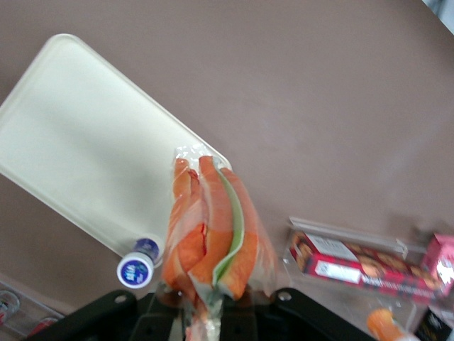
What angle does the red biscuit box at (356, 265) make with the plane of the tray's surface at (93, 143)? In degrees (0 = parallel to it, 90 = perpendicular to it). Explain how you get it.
Ends: right (439, 289); left (289, 246)
Axis, left to right (right, down, forward): [0.96, 0.28, 0.01]
Other normal: [0.05, 0.15, -0.99]
Result: 5 deg
